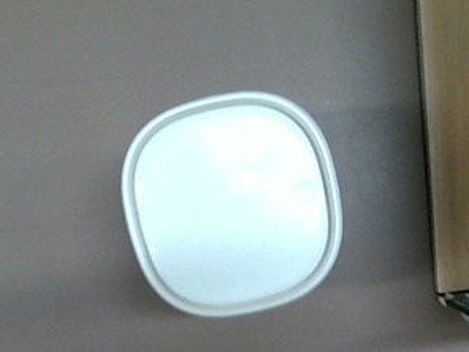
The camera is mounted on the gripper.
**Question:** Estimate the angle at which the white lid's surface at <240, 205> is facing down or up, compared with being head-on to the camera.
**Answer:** 1 deg up

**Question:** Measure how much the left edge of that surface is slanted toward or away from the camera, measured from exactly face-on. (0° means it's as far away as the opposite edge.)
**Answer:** 0 deg

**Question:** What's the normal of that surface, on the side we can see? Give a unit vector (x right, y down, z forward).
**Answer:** x=-0.01, y=-0.06, z=-1.00

